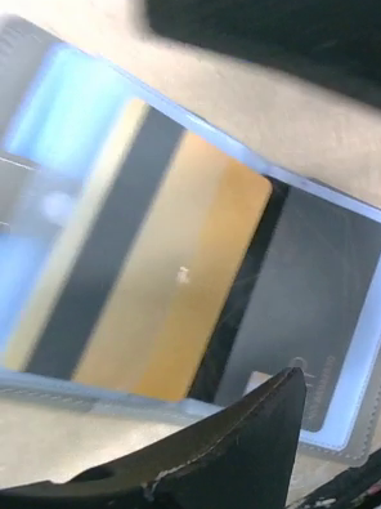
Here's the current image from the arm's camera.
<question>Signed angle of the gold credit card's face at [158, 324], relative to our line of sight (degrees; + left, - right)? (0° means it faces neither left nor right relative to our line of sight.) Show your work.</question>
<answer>Normal (right, down, forward): (0.35, 0.07, -0.93)
Result: -18</answer>
